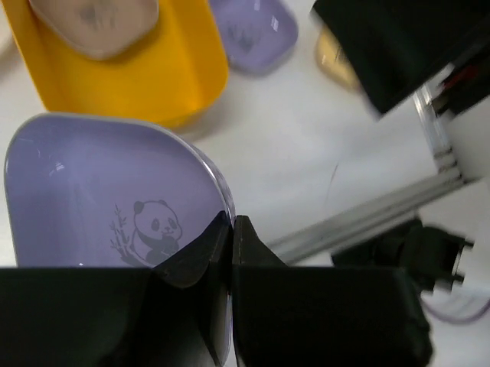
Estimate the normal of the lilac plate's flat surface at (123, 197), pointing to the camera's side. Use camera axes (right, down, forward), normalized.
[-0.15, 0.19, -0.97]
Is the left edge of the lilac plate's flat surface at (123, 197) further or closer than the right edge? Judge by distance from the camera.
Further
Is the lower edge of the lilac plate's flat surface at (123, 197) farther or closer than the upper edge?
Farther
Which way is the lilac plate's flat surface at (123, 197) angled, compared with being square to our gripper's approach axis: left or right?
Left
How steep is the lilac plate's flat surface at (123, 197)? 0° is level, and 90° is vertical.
31°
